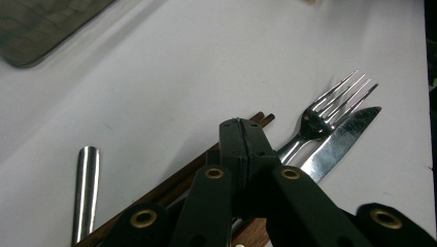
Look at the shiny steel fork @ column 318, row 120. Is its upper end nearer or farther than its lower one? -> Farther.
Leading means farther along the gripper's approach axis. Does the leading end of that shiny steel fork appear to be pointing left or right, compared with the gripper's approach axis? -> Right.
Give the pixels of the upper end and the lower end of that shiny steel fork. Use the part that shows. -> column 361, row 72 and column 281, row 162
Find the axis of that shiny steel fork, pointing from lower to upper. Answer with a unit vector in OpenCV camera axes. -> (0.70, -0.56, 0.45)
